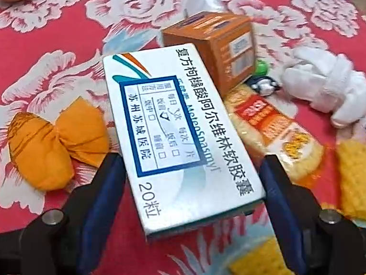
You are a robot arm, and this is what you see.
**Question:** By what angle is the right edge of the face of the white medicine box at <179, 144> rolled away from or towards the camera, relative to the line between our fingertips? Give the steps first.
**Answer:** Normal (right, down, forward): [0.10, -0.53, -0.84]
Line between the fingertips: [1.00, 0.01, -0.03]
Result: 7 deg away from the camera

